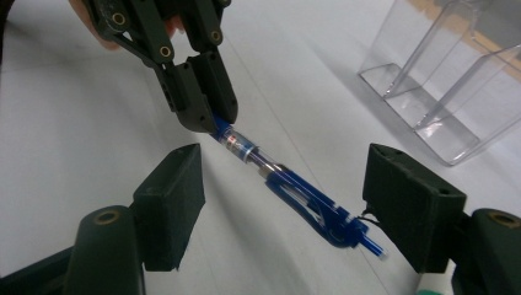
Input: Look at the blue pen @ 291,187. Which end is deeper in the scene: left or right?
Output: Left
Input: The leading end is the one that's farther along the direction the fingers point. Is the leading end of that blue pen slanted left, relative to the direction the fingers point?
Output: Yep
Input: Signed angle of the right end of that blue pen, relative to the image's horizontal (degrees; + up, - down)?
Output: -39
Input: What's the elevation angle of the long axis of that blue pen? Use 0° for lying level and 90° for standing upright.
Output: 7°
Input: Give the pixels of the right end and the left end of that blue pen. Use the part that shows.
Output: 381,261 and 211,121
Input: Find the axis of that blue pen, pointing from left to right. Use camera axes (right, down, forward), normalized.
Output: (0.71, 0.56, -0.43)
